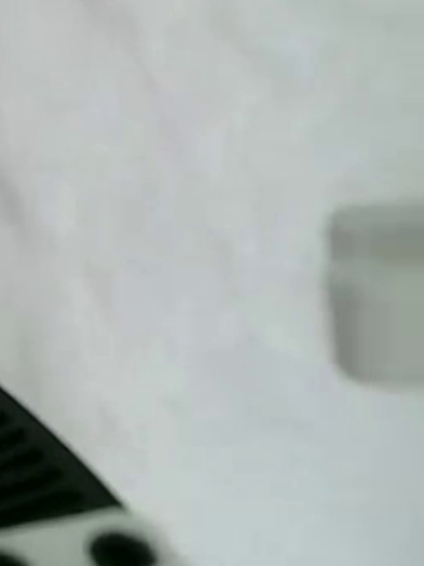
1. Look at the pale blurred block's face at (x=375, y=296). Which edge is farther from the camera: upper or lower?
lower
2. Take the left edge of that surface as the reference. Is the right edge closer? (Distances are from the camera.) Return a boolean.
false
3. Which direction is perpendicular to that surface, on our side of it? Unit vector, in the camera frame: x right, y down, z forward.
x=0.29, y=0.32, z=-0.90
